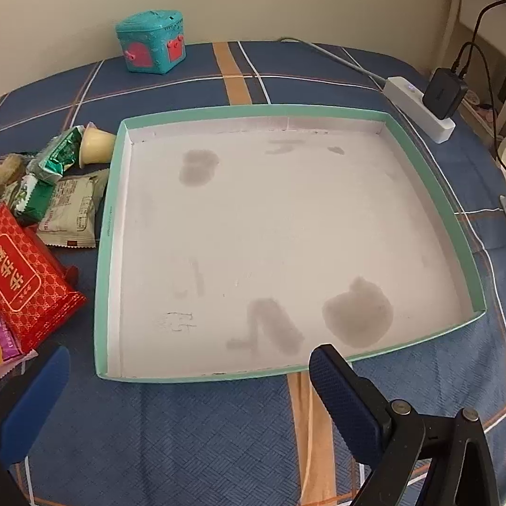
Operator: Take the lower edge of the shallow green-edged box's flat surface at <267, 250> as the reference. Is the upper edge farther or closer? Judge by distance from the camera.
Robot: Farther.
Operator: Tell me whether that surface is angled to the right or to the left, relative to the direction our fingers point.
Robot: Left.
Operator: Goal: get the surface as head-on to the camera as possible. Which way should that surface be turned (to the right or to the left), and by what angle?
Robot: Turn it left by 9 degrees.
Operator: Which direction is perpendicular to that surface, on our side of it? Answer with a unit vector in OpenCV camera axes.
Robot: (0.09, -0.46, -0.88)
